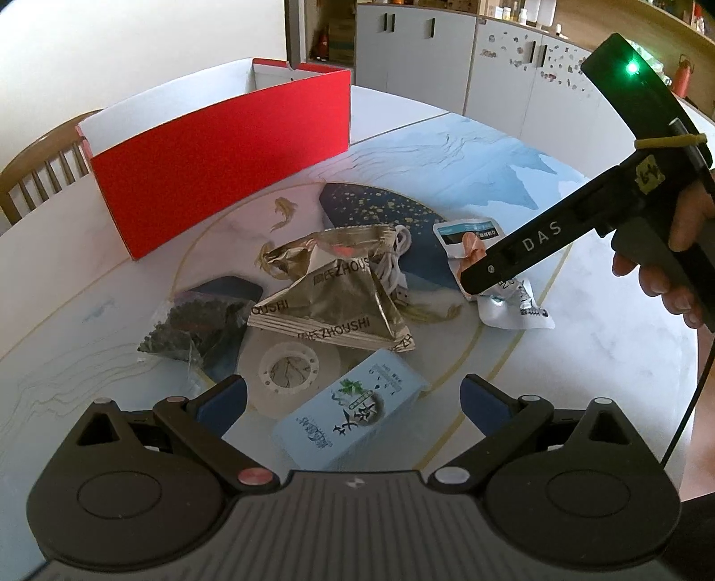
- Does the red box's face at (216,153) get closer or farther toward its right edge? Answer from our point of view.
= farther
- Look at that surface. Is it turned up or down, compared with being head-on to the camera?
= down
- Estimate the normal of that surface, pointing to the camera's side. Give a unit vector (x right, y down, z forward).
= [0.72, 0.57, -0.40]
